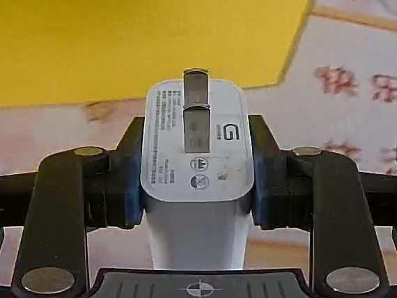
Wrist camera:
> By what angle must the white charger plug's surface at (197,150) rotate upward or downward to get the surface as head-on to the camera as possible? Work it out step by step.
Normal (right, down, forward): [-0.02, -0.63, -0.78]
Result: Turn it 39 degrees downward
